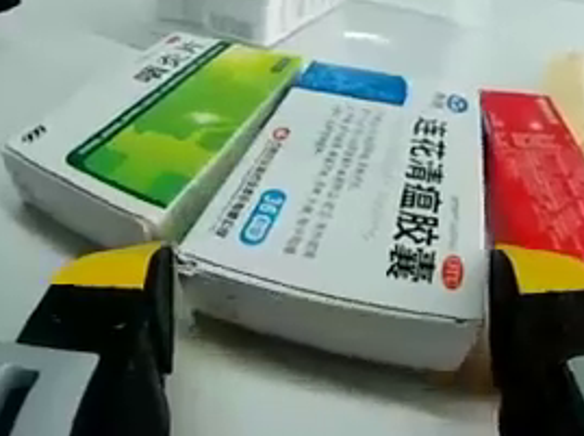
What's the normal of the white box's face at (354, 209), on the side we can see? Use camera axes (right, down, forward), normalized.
x=0.01, y=-0.70, z=-0.71
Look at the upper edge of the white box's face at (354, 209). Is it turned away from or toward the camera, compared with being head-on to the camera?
Away
